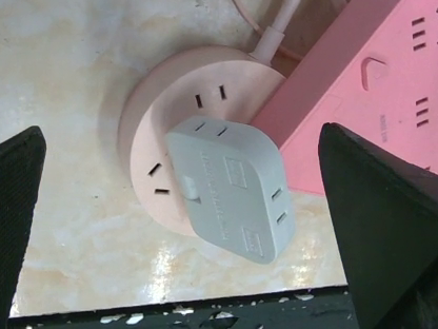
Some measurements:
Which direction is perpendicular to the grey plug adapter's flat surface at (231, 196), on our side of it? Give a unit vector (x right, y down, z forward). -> [-0.61, 0.53, -0.59]
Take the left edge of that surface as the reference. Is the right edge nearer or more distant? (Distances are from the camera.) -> nearer
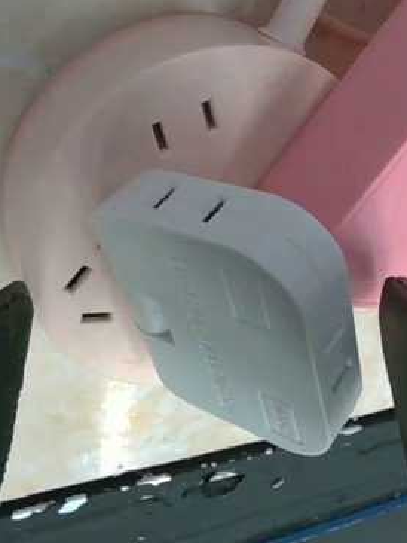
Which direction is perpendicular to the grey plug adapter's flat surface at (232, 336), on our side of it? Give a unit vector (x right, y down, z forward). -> [-0.57, 0.63, -0.52]
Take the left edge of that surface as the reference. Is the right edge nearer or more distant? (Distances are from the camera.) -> nearer
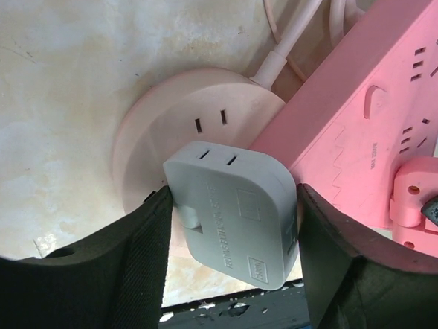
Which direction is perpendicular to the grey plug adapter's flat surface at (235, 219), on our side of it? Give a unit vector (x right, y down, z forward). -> [-0.49, 0.52, -0.70]
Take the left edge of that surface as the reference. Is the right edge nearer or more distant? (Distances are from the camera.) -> nearer
